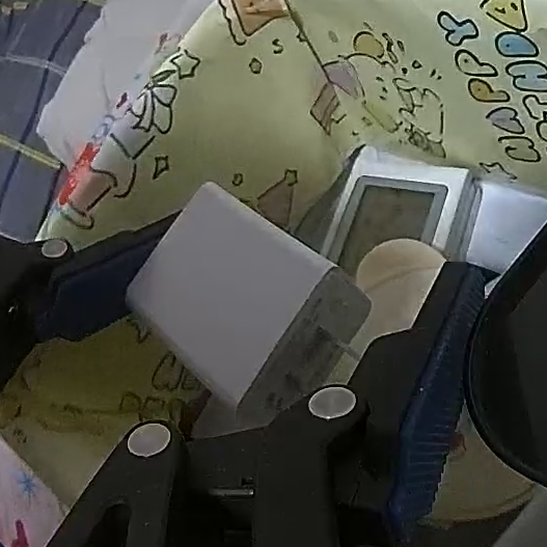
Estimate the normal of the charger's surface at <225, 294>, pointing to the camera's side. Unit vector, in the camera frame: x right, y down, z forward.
[-0.44, -0.37, -0.81]
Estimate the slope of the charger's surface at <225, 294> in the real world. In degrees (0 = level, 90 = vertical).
4°
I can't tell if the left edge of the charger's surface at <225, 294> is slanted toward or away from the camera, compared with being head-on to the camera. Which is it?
away
